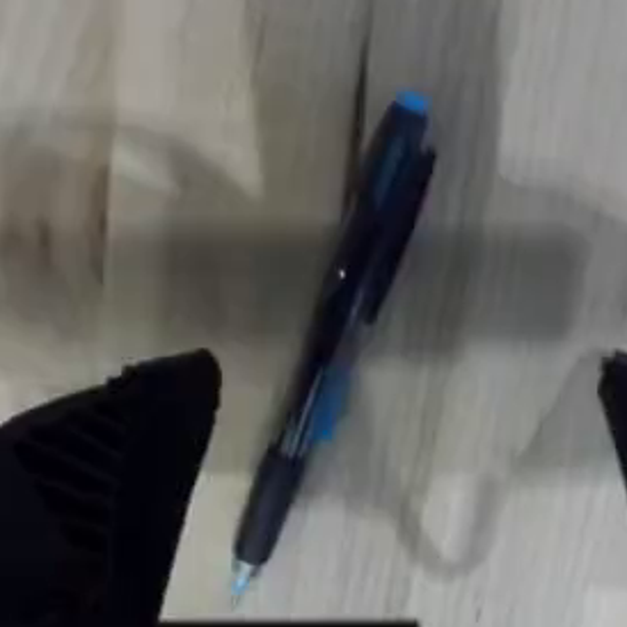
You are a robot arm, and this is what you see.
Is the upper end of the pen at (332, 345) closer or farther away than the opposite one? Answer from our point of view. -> Closer
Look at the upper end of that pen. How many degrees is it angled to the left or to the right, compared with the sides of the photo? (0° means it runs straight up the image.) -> To the right by 21°
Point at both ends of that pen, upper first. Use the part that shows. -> (429, 98) and (231, 602)
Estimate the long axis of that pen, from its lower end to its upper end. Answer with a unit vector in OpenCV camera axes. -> [0.34, -0.89, -0.31]
